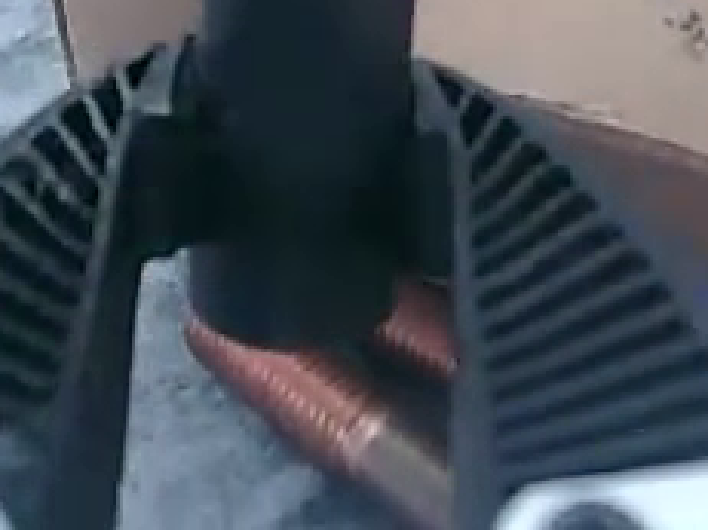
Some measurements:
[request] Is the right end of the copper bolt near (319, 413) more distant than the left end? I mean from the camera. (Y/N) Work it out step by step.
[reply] Ends: right (459, 500); left (185, 329)
Axis, left to right (right, down, forward): x=0.77, y=0.38, z=-0.52
Result: N
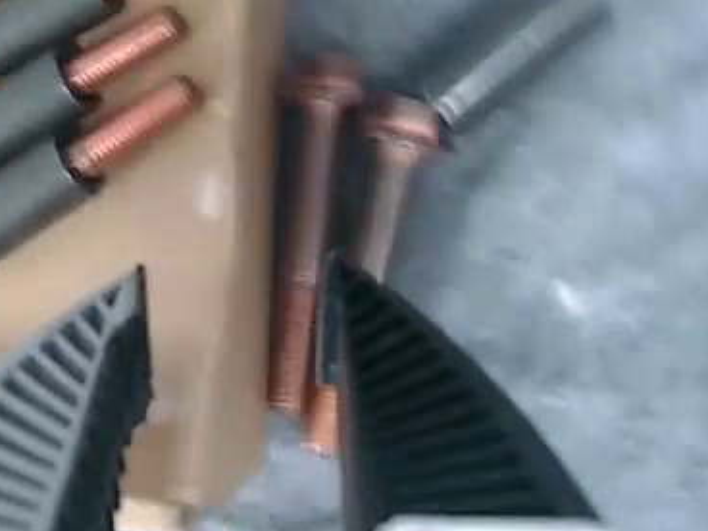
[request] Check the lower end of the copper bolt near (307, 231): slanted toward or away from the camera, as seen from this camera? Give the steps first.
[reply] Ends: lower (285, 412); upper (329, 55)
Axis, upper to lower (right, down, forward): x=-0.14, y=0.97, z=0.22
Result: away from the camera
